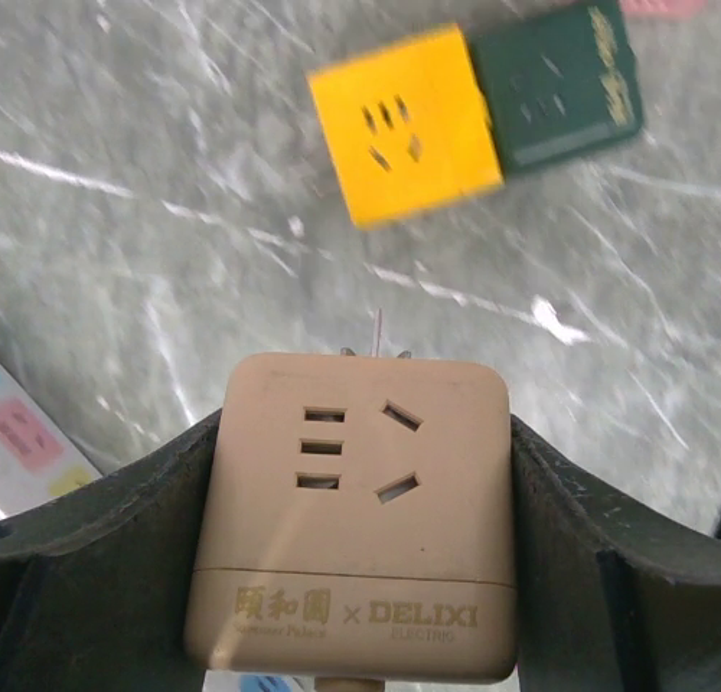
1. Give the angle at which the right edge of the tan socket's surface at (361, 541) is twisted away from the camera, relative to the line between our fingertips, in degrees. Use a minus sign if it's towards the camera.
1
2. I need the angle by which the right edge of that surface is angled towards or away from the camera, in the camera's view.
1° towards the camera.
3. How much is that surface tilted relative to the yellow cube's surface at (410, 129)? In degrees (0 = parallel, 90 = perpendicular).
43°.
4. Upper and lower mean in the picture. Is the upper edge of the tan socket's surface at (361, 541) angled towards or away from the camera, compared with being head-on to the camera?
Away from the camera.
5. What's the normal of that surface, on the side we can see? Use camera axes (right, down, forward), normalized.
(-0.02, -0.52, -0.86)
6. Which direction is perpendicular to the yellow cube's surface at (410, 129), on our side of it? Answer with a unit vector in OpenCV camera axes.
(-0.14, 0.20, -0.97)
